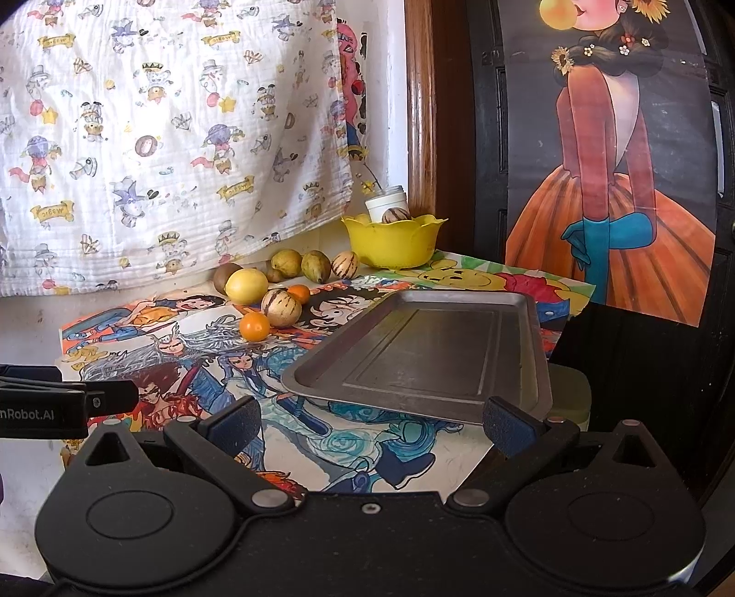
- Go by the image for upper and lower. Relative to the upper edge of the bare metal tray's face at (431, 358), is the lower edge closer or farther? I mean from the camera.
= closer
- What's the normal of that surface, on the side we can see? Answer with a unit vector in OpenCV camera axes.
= (-0.06, -0.96, -0.27)
